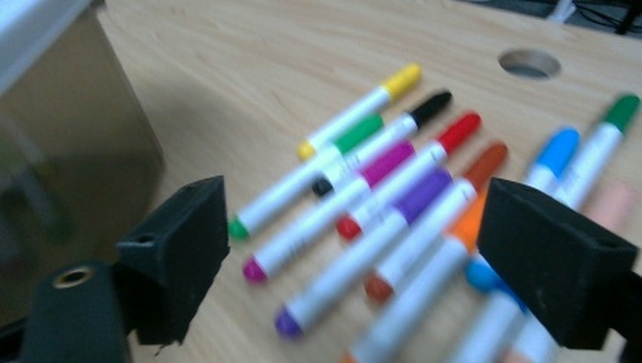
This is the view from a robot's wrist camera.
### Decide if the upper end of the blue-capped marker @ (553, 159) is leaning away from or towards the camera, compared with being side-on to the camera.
Away

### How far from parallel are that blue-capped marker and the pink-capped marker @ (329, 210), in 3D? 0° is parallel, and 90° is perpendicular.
6 degrees

